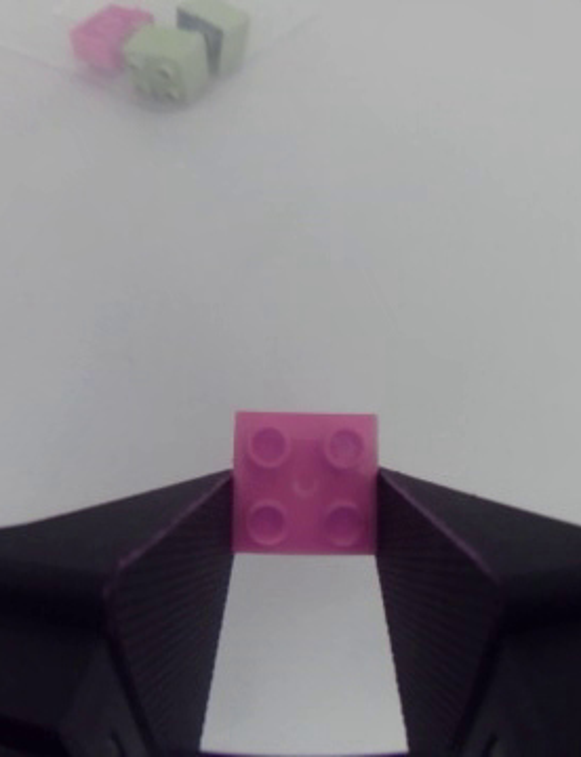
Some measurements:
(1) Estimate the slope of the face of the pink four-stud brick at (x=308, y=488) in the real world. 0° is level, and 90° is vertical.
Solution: 13 deg
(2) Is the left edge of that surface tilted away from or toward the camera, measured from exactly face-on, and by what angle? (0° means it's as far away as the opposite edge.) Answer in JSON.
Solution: {"direction": "none", "degrees": 0}
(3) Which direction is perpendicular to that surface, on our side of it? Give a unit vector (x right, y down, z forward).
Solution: x=-0.03, y=-0.10, z=-0.99
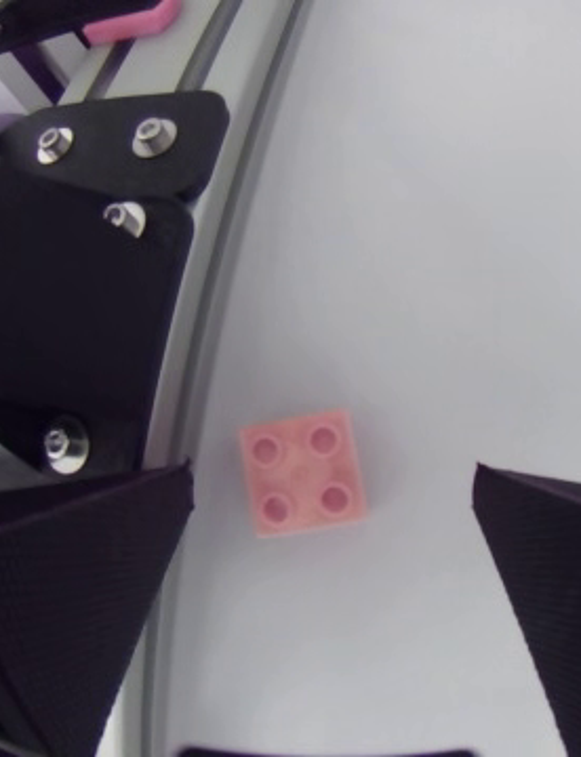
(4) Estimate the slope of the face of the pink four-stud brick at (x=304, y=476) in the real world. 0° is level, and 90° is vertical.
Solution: 4 deg
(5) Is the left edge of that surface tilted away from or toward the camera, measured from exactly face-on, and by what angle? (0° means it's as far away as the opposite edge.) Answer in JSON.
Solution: {"direction": "away", "degrees": 8}
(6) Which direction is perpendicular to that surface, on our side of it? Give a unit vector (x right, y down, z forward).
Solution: x=-0.16, y=-0.23, z=-0.96
